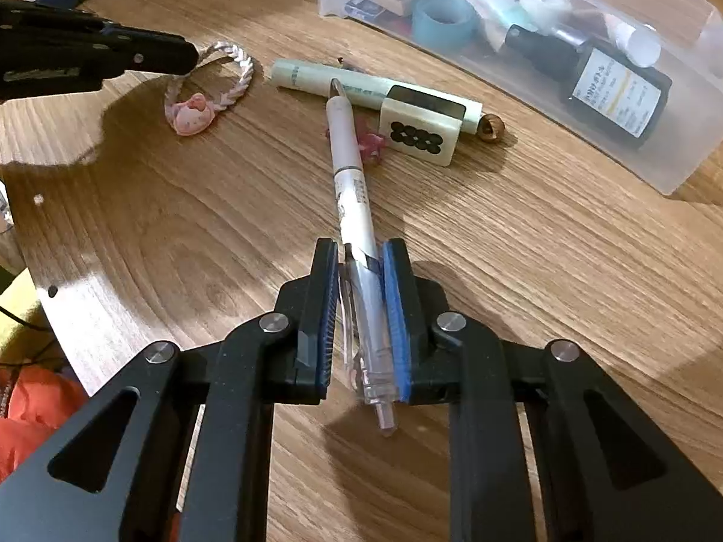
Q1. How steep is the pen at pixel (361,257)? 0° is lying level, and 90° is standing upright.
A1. 3°

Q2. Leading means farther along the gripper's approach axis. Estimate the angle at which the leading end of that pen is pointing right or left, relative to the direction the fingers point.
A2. 8° left

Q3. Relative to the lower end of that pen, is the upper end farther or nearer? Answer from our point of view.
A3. farther

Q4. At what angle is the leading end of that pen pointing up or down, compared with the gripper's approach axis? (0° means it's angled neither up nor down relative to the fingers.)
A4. 34° up

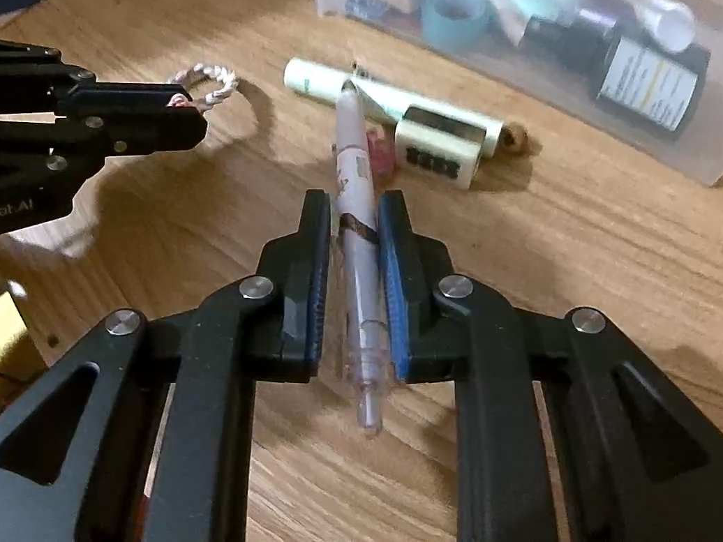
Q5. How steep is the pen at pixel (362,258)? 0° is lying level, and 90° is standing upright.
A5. 6°

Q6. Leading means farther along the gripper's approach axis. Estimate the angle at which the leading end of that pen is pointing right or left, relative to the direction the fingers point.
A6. 2° left

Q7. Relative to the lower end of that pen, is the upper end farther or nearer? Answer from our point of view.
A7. farther

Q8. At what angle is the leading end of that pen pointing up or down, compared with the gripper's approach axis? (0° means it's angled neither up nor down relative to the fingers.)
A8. 24° up

